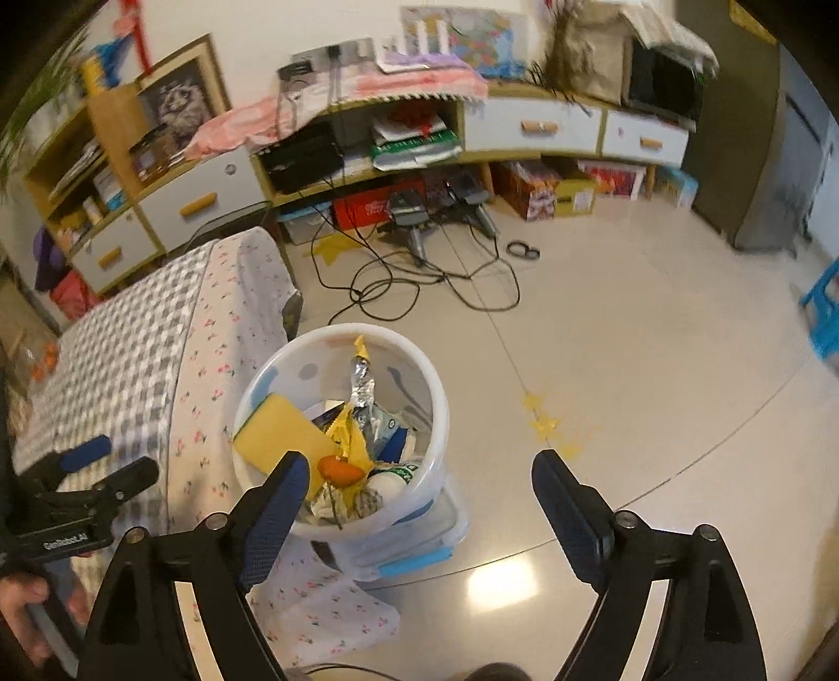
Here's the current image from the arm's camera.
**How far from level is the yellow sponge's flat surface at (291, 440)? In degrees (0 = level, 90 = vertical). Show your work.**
Normal (right, down, forward): x=0.69, y=0.02, z=-0.72
Up: x=-0.09, y=-0.61, z=-0.79
Result: 61 degrees

